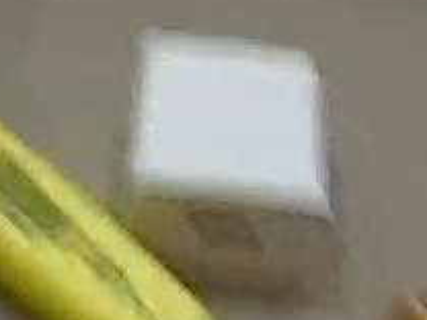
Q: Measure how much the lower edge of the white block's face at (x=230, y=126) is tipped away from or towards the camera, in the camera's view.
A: 51° towards
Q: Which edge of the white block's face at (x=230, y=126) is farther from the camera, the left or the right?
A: right
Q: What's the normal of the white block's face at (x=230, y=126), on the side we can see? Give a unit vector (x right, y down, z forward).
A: (0.14, -0.75, -0.65)
